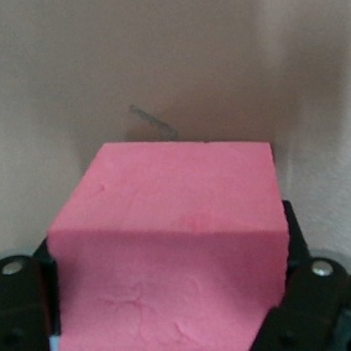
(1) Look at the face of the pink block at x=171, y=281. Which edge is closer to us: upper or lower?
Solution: Upper.
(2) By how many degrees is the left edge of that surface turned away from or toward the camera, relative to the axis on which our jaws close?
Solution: Away by 4 deg.
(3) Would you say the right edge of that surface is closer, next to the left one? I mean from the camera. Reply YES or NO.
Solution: YES
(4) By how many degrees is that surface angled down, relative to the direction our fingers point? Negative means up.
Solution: 3
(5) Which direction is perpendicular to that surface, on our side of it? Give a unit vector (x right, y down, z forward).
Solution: x=-0.14, y=0.37, z=-0.92
